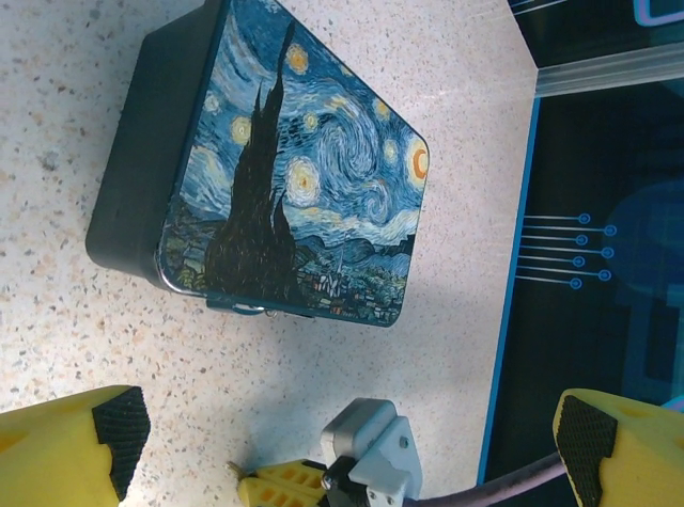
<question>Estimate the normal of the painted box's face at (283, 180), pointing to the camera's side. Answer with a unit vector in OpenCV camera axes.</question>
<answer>[0.77, 0.09, -0.64]</answer>
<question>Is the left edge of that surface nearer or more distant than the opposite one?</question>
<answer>nearer</answer>
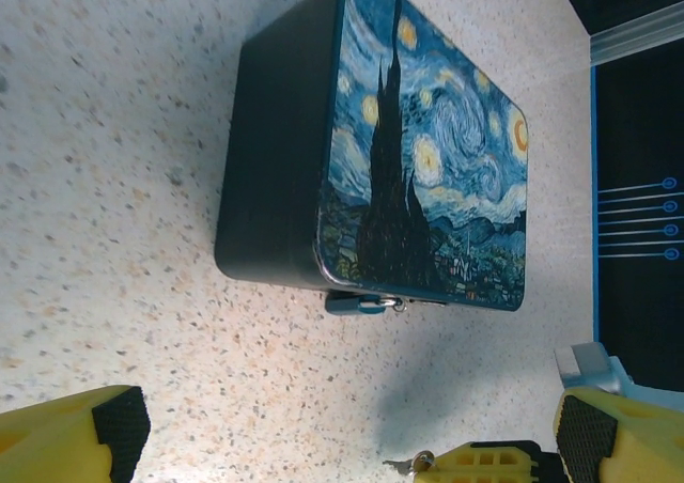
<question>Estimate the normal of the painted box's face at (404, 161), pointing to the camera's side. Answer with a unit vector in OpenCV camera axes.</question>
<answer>[0.70, -0.06, -0.71]</answer>
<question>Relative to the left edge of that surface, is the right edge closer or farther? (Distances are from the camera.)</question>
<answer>farther</answer>
